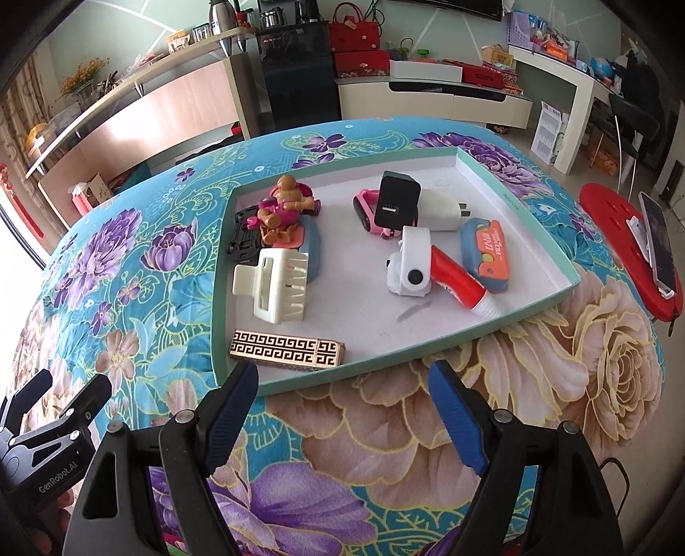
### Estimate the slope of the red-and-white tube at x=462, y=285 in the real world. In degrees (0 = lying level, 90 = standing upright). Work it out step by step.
Ends: left x=425, y=253; right x=498, y=319
Axis, right to left (right, down, forward): x=-0.75, y=-0.63, z=0.19
Up: x=-0.10, y=-0.59, z=-0.80
Result: 17 deg

